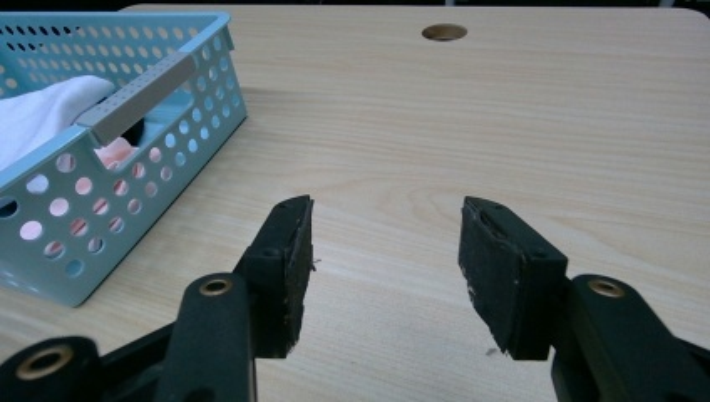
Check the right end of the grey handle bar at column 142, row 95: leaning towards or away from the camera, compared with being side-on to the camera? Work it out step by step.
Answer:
Ends: right column 192, row 57; left column 89, row 135
Axis, left to right (right, down, forward): x=0.30, y=-0.70, z=0.65
Result: away
